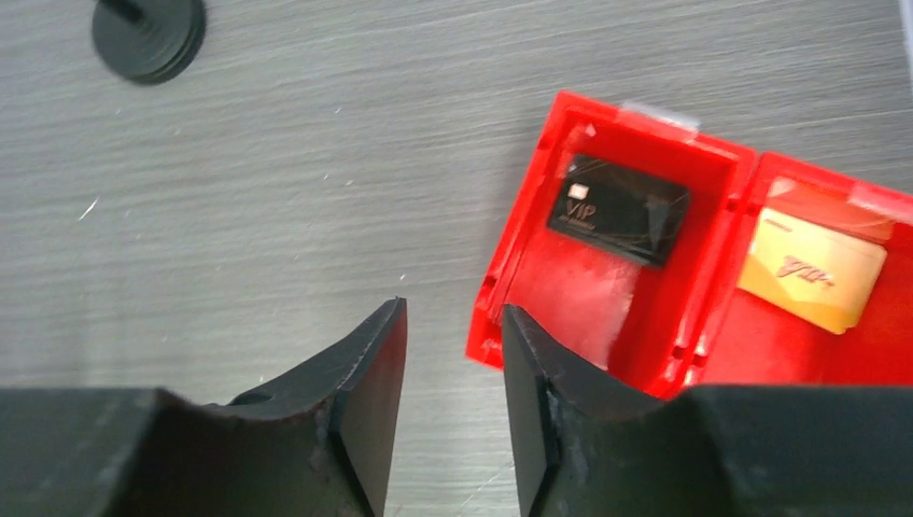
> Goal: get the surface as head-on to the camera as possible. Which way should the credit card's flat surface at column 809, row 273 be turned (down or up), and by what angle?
Turn it 2° down
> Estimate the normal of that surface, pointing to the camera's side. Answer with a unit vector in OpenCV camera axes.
(-0.19, -0.05, -0.98)
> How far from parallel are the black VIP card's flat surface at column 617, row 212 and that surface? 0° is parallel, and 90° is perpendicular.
3°
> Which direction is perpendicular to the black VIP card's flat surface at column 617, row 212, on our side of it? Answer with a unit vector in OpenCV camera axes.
(-0.16, -0.01, -0.99)
